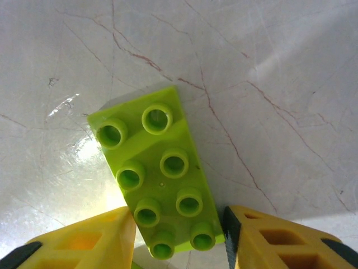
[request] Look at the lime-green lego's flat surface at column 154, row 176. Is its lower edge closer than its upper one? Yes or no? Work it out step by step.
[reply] Normal (right, down, forward): (0.02, 0.27, -0.96)
Result: No
